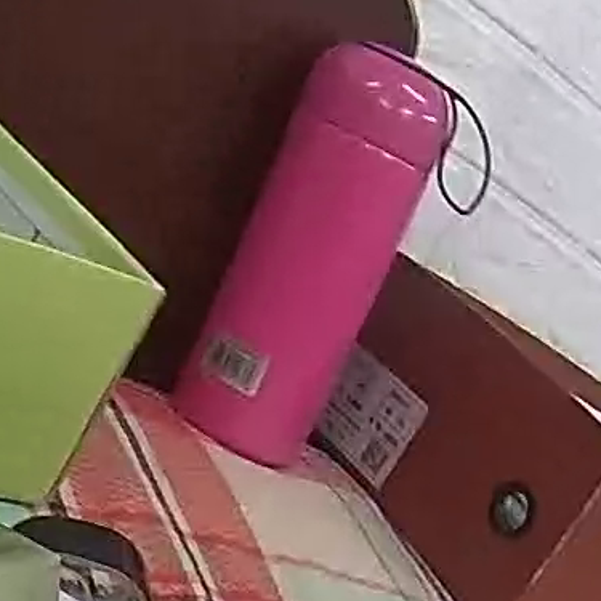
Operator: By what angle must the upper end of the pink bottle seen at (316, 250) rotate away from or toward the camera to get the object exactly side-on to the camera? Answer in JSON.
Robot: {"turn": "away", "degrees": 5}
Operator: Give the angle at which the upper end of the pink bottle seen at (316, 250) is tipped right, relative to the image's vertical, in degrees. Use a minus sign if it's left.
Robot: 24
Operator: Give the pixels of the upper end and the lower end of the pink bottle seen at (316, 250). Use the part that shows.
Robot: (399, 56) and (226, 446)
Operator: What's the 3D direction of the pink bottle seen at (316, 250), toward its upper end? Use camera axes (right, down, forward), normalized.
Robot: x=0.43, y=-0.89, z=-0.13
